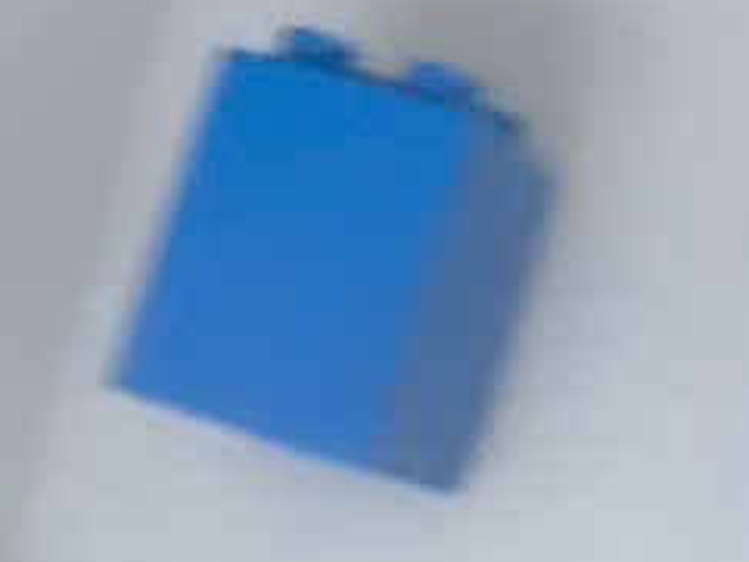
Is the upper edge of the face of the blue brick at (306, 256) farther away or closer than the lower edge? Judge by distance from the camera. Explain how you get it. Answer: Normal (right, down, forward): [-0.30, -0.18, -0.94]
Result: farther away
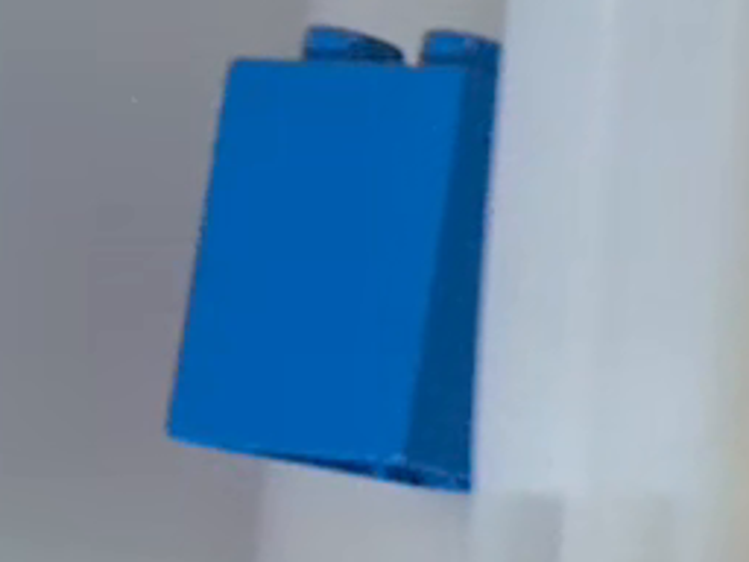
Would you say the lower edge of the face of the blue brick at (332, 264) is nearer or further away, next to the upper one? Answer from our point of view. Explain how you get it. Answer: Normal (right, down, forward): [-0.69, -0.22, -0.69]
Result: nearer
